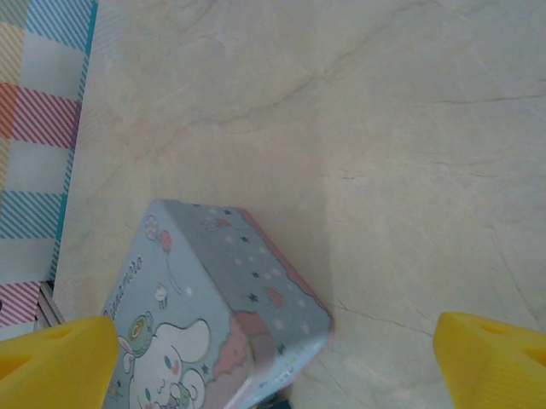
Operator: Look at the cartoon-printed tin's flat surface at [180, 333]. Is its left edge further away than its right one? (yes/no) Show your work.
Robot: Normal (right, down, forward): x=-0.64, y=-0.05, z=-0.77
Result: Yes.
